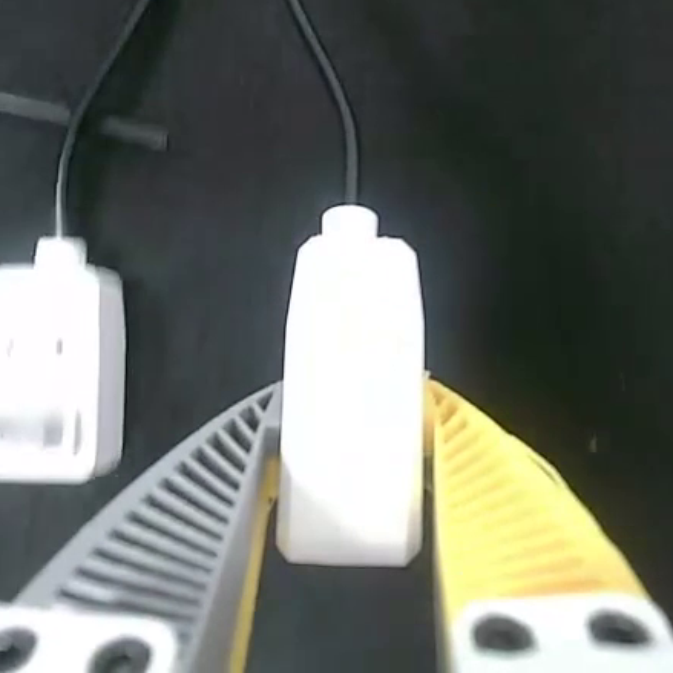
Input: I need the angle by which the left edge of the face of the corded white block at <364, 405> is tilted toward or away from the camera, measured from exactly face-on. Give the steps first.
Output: Normal (right, down, forward): (0.01, -0.15, -0.99)
Result: toward by 3 degrees
